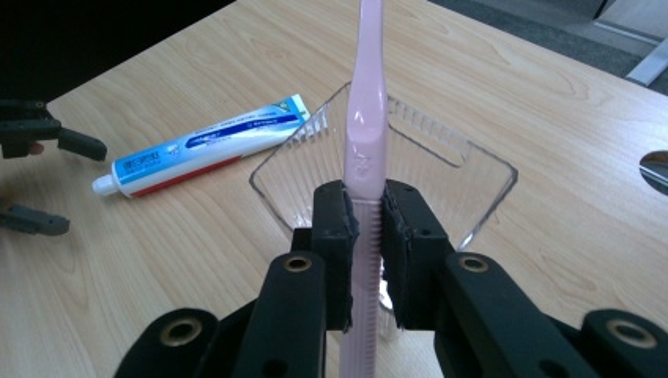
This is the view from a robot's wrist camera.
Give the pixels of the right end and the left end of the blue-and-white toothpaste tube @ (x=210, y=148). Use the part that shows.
(x=307, y=111) and (x=95, y=193)
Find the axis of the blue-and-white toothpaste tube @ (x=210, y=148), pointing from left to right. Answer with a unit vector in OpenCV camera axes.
(0.89, -0.40, 0.22)
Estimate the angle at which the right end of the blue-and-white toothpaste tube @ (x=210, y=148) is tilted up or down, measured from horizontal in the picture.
21° up
